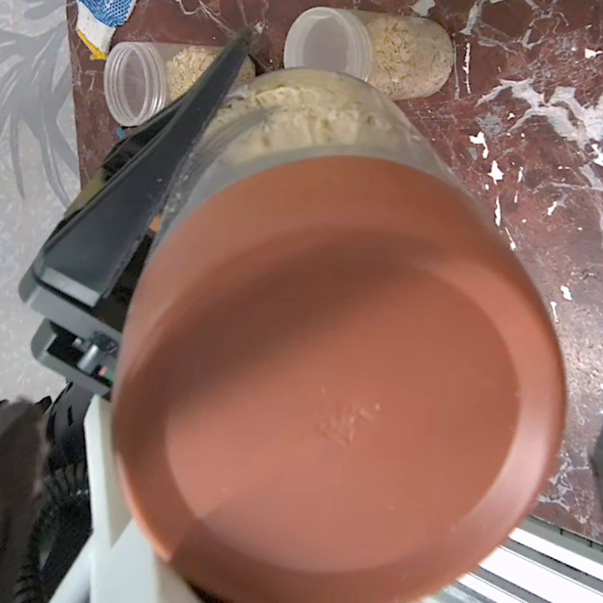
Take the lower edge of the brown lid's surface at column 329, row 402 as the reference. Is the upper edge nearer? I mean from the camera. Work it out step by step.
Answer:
Normal (right, down, forward): x=0.08, y=0.51, z=-0.86
Result: yes
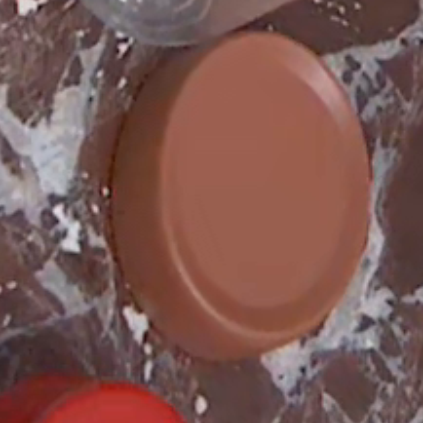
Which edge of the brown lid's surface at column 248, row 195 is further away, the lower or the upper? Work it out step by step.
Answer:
Normal (right, down, forward): x=0.58, y=-0.11, z=-0.81
Result: upper
